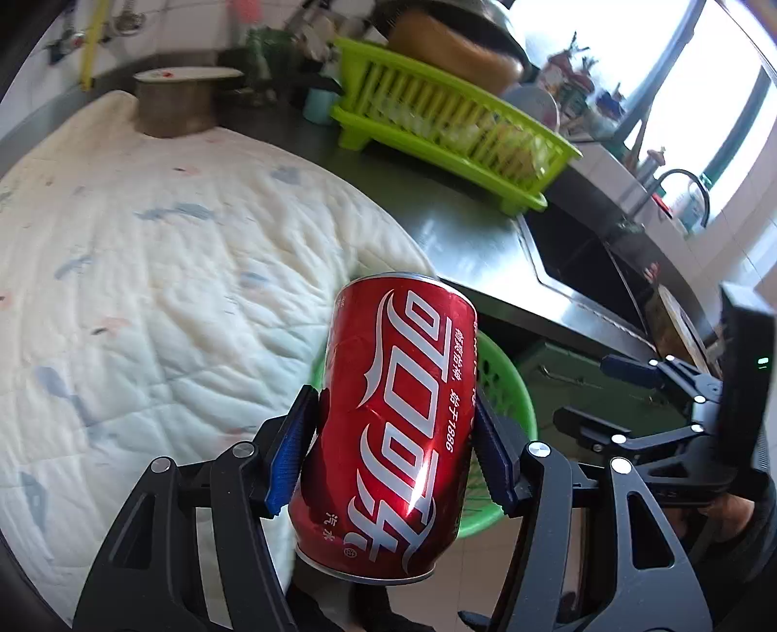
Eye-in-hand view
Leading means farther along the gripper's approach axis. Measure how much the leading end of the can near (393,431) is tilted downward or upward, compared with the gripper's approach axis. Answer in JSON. {"direction": "up", "degrees": 47}
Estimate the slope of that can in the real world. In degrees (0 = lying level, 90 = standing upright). 13°.
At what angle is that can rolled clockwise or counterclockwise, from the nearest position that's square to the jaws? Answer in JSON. {"direction": "CW", "degrees": 14}
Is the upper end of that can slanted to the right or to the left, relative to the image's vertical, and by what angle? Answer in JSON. {"direction": "right", "degrees": 11}
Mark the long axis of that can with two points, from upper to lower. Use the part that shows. (419,275) and (362,583)
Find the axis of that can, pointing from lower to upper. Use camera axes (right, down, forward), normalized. x=0.18, y=-0.88, z=0.45
